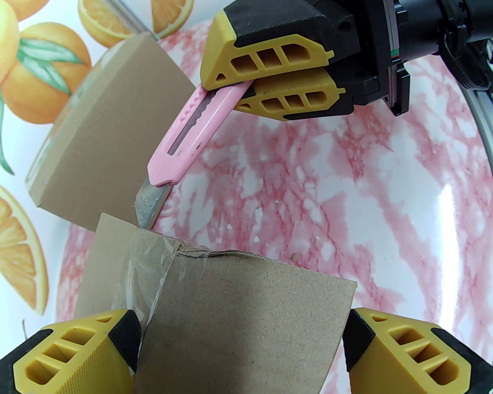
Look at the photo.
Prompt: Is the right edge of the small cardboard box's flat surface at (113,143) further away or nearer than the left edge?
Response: further away

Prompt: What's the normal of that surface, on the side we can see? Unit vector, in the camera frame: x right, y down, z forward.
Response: x=0.82, y=0.25, z=-0.52

